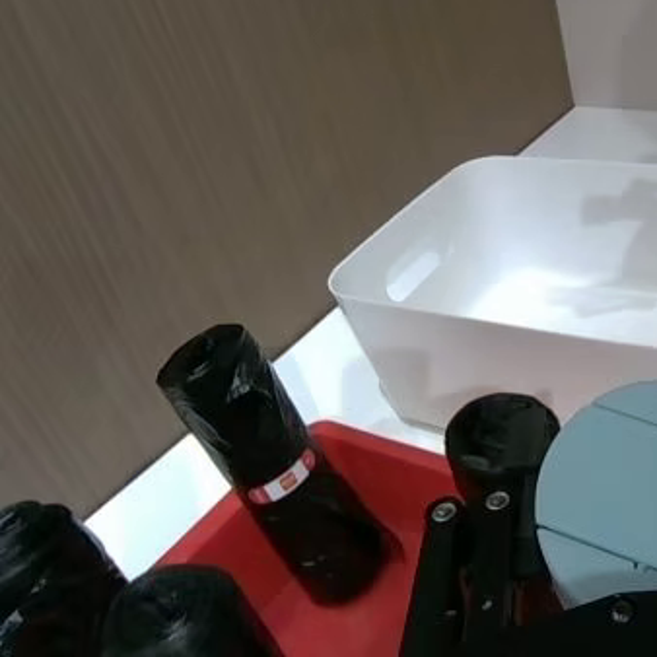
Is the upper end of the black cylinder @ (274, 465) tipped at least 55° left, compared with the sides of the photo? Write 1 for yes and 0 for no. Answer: 0
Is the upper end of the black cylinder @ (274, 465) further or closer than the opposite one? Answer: Closer
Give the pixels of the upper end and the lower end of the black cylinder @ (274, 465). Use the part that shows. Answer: (191, 339) and (359, 593)
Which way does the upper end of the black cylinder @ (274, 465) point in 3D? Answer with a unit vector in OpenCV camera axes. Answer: (-0.44, -0.79, -0.43)
